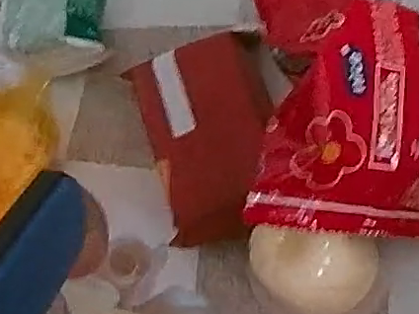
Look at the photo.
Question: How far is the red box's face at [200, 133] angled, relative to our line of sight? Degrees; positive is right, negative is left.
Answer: -26

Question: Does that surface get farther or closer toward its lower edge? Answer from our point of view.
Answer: Closer

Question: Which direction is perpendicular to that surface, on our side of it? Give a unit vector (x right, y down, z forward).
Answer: [-0.41, -0.26, -0.88]

